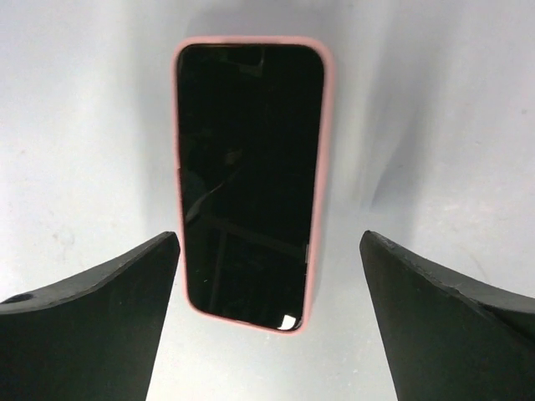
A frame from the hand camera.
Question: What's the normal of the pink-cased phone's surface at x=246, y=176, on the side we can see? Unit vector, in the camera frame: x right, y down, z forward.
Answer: (-0.24, 0.32, -0.92)

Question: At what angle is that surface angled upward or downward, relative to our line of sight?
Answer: 16 degrees downward

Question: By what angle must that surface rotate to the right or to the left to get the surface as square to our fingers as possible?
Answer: turn it 16 degrees to the right

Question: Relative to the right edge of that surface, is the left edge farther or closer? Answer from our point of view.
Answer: farther

